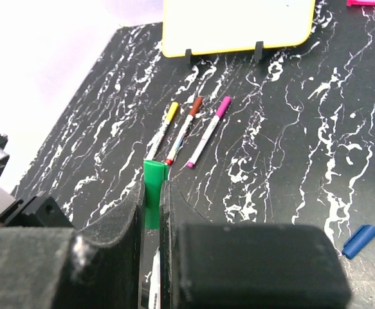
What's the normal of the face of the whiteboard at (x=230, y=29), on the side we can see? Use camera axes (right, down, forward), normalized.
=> (-0.54, 0.04, -0.84)
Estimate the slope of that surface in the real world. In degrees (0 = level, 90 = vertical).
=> 30°.
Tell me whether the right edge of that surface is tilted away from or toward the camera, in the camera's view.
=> Toward the camera.
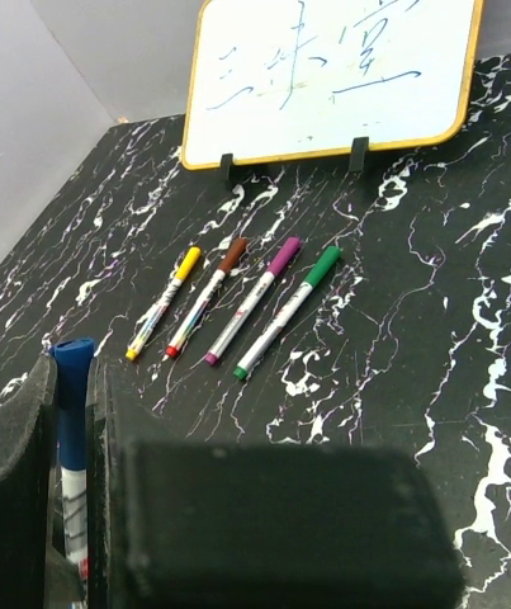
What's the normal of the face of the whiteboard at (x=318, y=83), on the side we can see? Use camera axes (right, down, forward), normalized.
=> (-0.52, -0.09, -0.85)
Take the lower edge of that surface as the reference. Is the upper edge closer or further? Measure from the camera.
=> Further.
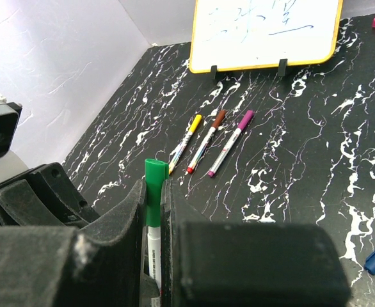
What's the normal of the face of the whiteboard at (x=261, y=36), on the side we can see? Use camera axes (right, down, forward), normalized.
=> (-0.61, -0.03, -0.79)
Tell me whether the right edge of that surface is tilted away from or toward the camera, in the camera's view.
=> Toward the camera.
